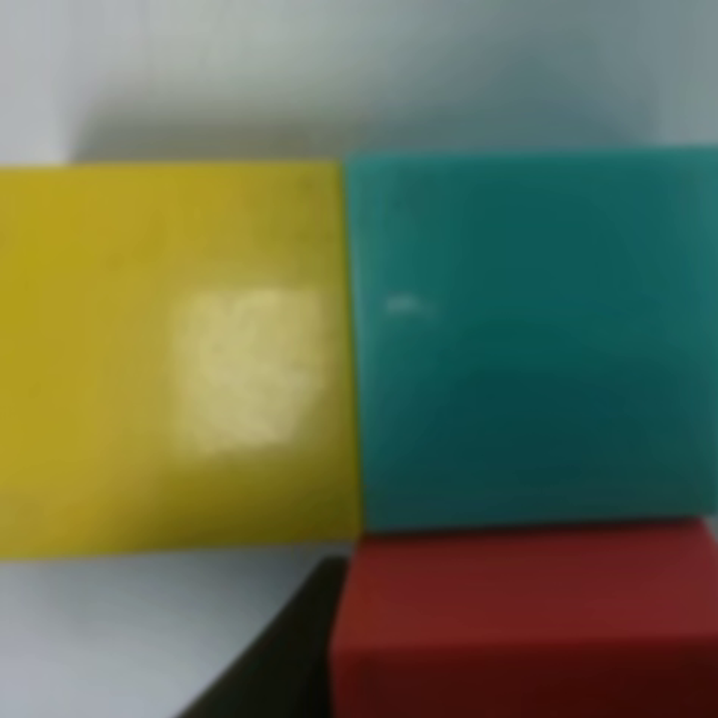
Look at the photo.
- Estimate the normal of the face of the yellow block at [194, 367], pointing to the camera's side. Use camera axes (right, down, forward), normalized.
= [-0.07, 0.19, -0.98]
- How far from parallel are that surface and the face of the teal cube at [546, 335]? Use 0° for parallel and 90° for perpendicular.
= 1 deg.
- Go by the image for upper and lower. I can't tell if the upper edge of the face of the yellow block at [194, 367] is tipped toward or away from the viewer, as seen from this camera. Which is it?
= Toward.
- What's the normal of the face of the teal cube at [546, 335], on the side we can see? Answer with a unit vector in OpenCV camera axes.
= [-0.07, 0.21, -0.98]
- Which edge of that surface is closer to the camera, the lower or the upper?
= Upper.
